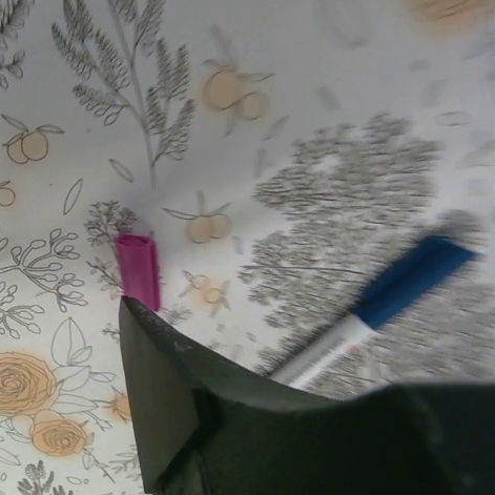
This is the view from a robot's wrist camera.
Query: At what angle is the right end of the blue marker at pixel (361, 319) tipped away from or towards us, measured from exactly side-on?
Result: Towards by 10 degrees
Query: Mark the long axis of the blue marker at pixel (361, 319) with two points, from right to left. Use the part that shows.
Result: (456, 240) and (280, 388)
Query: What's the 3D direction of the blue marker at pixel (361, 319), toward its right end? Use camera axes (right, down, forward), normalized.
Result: (0.64, -0.75, -0.19)
